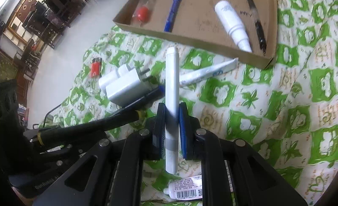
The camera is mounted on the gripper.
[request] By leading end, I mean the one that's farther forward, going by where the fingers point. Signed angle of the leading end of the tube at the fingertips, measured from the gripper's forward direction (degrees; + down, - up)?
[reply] -65
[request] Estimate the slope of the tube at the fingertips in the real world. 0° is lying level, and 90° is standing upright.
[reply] 13 deg
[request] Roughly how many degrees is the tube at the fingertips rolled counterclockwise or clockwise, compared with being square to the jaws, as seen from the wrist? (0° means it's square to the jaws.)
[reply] 0 deg
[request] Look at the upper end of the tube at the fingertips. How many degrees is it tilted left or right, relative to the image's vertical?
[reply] 0 deg
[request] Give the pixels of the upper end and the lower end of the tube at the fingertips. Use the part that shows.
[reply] x=172, y=47 and x=171, y=173
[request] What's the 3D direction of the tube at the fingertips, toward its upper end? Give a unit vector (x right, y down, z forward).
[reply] x=0.01, y=-1.00, z=-0.05
